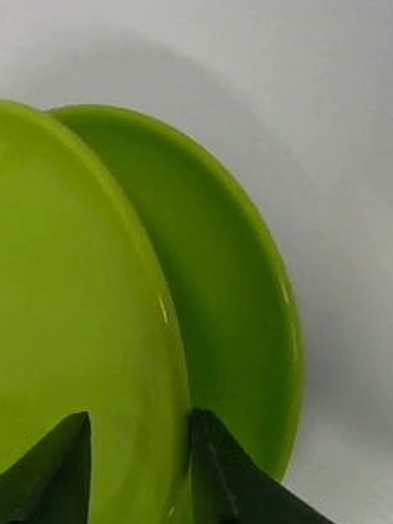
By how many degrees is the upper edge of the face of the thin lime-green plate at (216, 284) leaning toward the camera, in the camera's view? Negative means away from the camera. -3
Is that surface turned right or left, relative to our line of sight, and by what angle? 18 degrees left
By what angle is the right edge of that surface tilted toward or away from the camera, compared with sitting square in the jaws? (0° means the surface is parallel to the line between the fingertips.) 22 degrees toward the camera
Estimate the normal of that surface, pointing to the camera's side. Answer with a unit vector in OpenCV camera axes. x=-0.34, y=-0.09, z=-0.94
